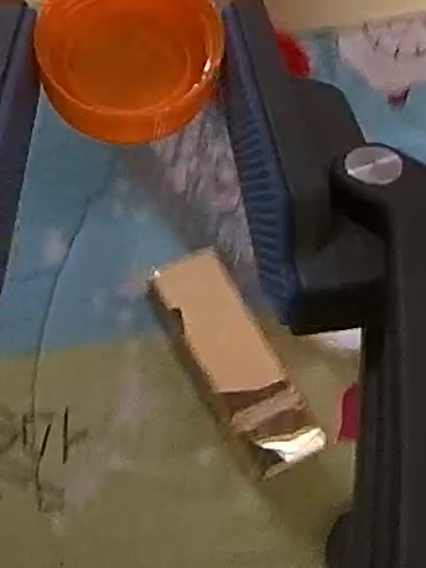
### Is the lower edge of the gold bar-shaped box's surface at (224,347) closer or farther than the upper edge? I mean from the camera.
Closer.

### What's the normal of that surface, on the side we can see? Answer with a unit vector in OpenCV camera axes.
x=0.08, y=-0.30, z=-0.95

